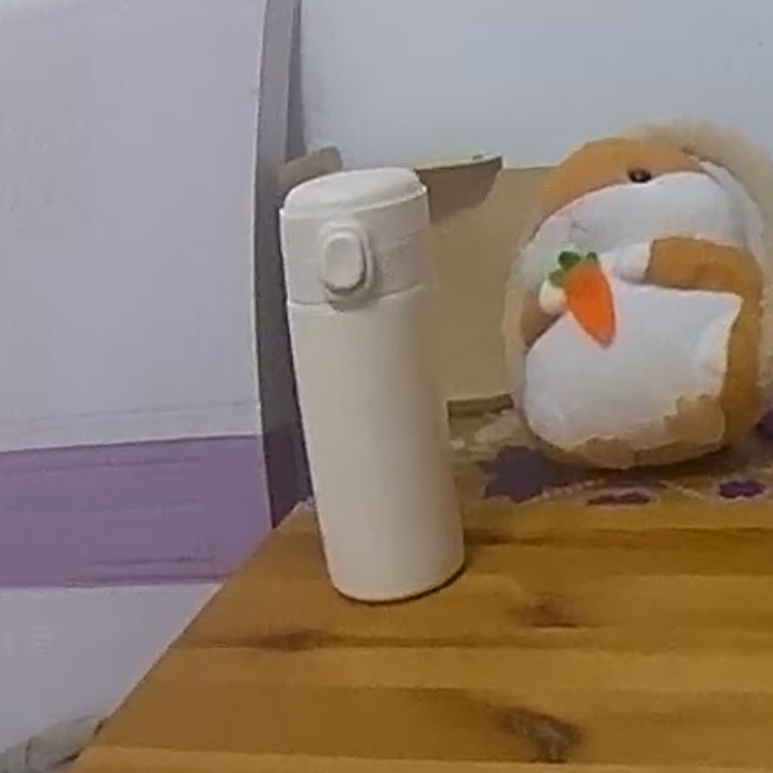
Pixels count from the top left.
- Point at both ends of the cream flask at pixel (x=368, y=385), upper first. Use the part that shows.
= (x=346, y=170) and (x=401, y=600)
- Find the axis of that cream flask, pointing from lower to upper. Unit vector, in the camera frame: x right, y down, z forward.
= [-0.14, -0.93, -0.34]
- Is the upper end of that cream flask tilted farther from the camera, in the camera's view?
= no
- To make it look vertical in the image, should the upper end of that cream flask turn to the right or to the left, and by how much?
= turn it 7° to the right
